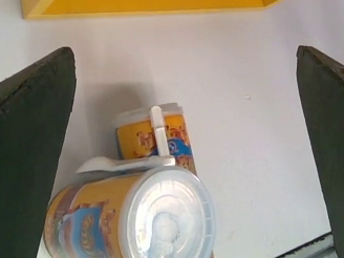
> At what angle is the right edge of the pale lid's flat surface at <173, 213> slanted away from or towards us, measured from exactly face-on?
30° away from us
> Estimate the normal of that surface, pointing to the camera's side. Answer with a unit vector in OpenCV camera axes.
(0.50, -0.11, -0.86)
